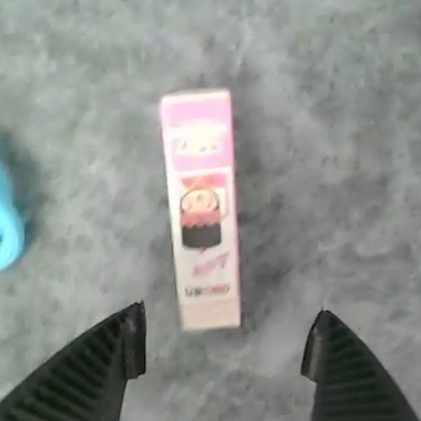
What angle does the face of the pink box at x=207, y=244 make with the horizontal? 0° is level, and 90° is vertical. 7°
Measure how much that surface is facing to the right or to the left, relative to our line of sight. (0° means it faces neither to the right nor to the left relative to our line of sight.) 5° right
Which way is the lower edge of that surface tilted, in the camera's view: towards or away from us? away
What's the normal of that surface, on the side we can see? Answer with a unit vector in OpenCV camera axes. (0.09, 0.32, -0.94)
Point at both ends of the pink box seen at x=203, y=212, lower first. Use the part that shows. x=213, y=329 and x=193, y=91
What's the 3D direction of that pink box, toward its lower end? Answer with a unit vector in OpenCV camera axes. (0.08, 0.95, 0.30)
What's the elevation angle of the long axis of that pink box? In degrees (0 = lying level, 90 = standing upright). 5°
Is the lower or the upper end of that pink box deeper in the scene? lower
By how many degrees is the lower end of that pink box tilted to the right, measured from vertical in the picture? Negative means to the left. 5
